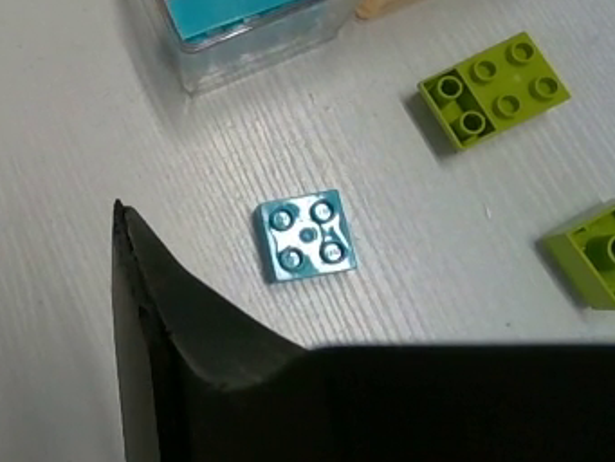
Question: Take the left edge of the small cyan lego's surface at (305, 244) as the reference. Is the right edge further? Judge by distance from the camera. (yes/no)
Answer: Yes.

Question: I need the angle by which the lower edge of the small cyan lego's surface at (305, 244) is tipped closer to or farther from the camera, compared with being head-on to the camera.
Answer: Closer to the camera by 5 degrees.

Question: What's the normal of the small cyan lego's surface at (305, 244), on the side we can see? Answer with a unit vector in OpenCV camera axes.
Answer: x=0.15, y=-0.10, z=-0.98

